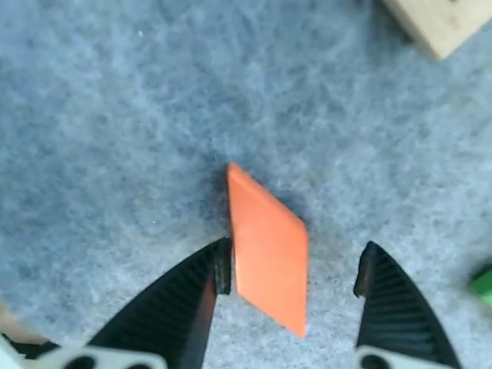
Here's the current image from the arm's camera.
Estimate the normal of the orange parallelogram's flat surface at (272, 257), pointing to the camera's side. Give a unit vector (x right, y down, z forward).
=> (0.01, 0.41, -0.91)
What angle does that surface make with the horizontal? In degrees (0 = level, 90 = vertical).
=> 2 deg
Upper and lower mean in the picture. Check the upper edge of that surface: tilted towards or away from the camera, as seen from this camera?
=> towards
